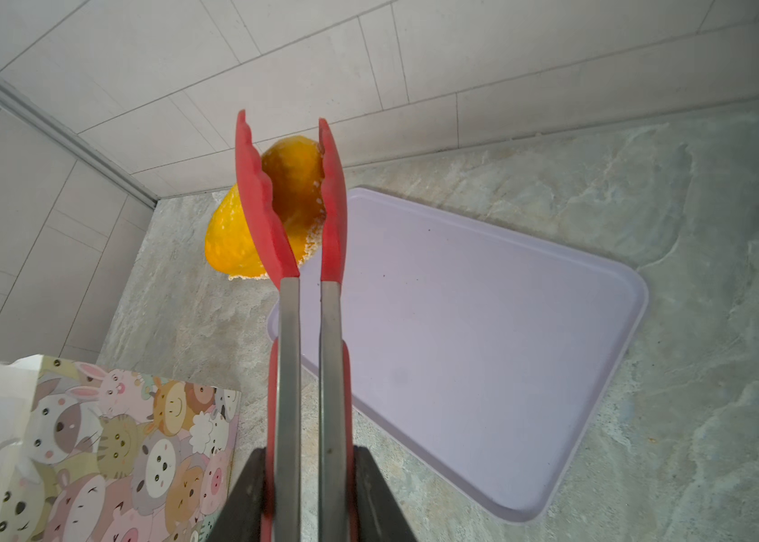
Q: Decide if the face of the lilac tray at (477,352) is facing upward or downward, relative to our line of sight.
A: Upward.
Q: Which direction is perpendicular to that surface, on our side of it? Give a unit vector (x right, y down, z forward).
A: x=-0.24, y=-0.41, z=-0.88
